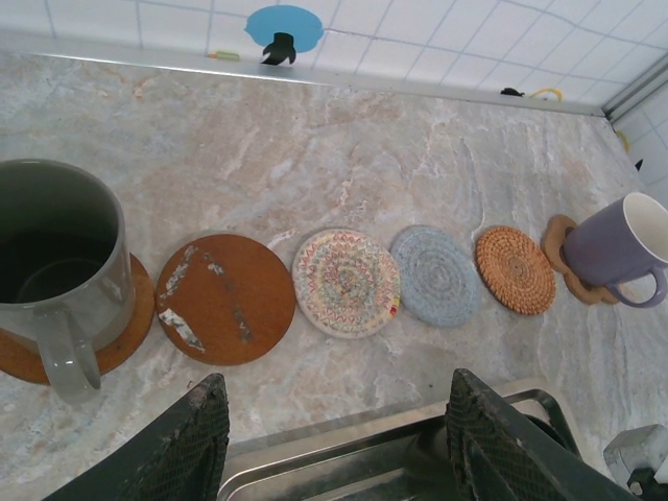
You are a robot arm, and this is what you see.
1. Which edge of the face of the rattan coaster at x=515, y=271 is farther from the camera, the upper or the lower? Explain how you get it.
Normal (right, down, forward): [0.35, -0.43, -0.83]
Result: Upper
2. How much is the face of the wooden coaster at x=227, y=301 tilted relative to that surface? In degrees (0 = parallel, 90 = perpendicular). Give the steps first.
Normal (right, down, forward): [0.34, -0.43, -0.83]
Other normal: [0.35, -0.43, -0.83]
Result: 0 degrees
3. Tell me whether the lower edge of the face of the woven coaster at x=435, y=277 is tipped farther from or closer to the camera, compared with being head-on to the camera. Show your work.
Normal (right, down, forward): [0.33, -0.44, -0.84]
Result: Closer
